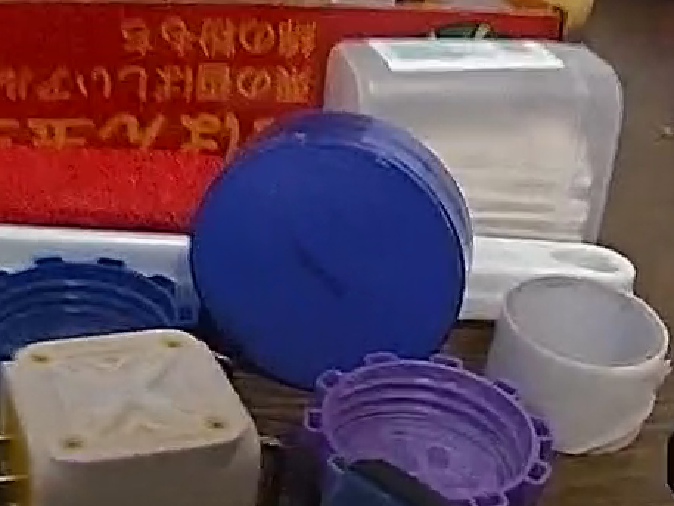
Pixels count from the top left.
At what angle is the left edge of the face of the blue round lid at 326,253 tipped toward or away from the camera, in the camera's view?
1° toward

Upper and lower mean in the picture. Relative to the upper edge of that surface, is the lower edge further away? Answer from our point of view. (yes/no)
Yes

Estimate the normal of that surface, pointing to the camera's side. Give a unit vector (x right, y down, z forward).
(0.02, 0.43, -0.90)

